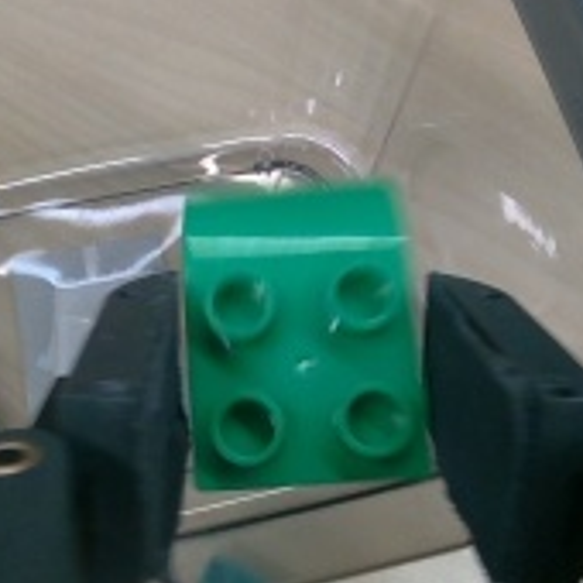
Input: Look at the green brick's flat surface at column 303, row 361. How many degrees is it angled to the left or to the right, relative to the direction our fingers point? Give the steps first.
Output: Normal (right, down, forward): [0.03, -0.06, -1.00]
Fingers: [-0.07, -0.30, 0.95]
Result: to the left by 3°
